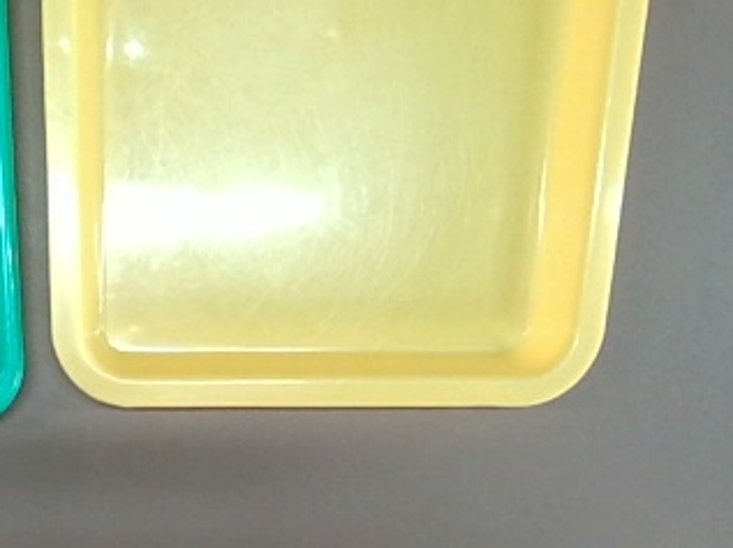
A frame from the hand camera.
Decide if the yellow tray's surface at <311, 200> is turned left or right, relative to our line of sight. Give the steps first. Normal (right, down, forward): [0.28, -0.02, -0.96]
Result: right
